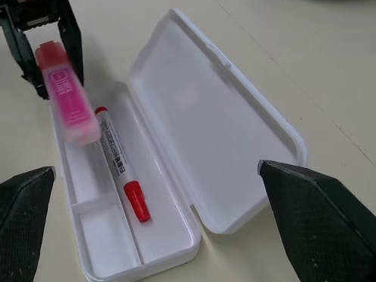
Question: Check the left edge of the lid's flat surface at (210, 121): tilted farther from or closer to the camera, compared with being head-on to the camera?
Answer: Farther.

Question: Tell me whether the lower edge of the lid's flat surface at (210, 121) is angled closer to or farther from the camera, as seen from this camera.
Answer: Closer.

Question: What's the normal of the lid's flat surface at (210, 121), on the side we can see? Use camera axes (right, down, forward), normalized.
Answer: [-0.73, -0.11, -0.67]

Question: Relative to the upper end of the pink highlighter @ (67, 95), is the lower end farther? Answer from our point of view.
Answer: Nope.

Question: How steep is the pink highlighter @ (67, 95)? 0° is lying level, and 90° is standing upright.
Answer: 10 degrees.

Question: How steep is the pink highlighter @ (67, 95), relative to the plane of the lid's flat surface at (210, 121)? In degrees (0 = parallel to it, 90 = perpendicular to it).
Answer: 12 degrees.

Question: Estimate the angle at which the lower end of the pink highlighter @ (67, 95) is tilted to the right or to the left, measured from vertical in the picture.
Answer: 25 degrees right.

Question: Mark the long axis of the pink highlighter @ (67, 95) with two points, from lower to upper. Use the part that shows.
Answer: (90, 143) and (43, 43)

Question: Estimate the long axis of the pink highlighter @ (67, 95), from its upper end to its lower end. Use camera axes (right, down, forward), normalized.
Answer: [0.51, 0.77, -0.38]

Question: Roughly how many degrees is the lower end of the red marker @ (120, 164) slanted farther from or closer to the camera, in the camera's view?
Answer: 35 degrees closer.

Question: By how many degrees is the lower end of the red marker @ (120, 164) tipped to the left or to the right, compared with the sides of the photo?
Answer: 23 degrees right.

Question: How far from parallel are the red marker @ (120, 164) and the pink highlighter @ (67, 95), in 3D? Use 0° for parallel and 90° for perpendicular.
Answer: 10 degrees.

